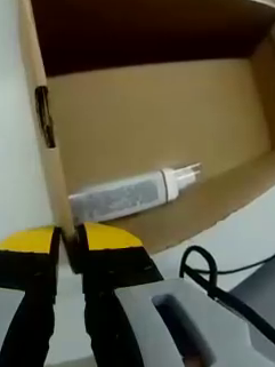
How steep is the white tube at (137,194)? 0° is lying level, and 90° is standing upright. 3 degrees
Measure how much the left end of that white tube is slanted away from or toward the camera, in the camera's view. toward by 28 degrees
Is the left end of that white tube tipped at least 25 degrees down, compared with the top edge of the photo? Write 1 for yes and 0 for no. 0
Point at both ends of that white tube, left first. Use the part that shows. (71,210) and (201,174)
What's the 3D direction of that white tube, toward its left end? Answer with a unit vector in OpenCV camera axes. [-0.87, 0.21, -0.45]
